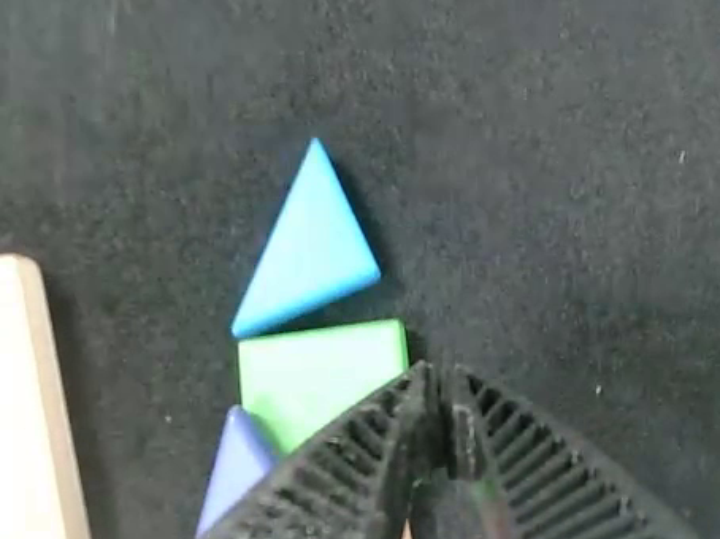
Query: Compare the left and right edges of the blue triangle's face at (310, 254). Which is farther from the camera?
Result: the left edge
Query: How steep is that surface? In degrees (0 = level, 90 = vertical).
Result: 2 degrees
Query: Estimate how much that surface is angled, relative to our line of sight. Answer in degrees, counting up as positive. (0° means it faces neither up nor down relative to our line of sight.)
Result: 12
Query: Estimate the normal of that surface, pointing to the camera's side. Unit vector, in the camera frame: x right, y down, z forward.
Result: x=-0.22, y=-0.18, z=-0.96
